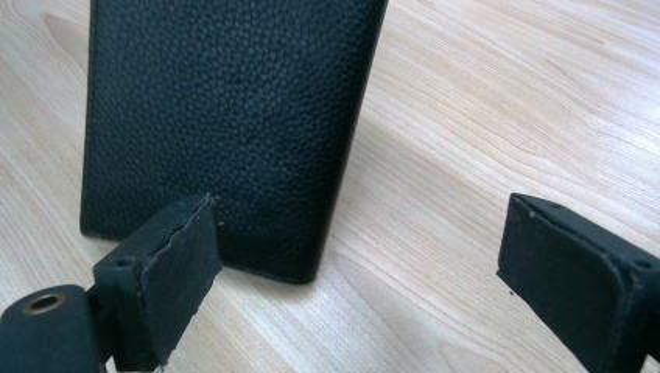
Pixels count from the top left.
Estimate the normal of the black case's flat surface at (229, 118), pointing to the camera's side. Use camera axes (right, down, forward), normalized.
(-0.06, 0.18, -0.98)
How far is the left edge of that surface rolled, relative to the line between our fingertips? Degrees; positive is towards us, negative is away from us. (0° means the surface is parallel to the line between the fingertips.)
-4
